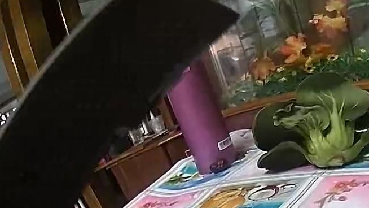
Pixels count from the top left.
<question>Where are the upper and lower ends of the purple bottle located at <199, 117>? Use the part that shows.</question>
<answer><181, 65> and <220, 170></answer>
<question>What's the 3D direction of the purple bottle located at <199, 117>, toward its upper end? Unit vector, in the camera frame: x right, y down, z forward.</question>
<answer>(-0.38, -0.93, 0.00)</answer>
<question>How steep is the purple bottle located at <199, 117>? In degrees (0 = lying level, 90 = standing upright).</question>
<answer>89°.</answer>
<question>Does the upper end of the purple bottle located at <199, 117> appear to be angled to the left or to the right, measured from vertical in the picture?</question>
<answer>To the left.</answer>
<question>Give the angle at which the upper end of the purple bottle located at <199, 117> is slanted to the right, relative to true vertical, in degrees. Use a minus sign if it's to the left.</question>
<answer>0</answer>
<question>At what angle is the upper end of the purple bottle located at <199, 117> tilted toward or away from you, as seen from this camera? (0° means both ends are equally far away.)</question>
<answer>3° toward me.</answer>
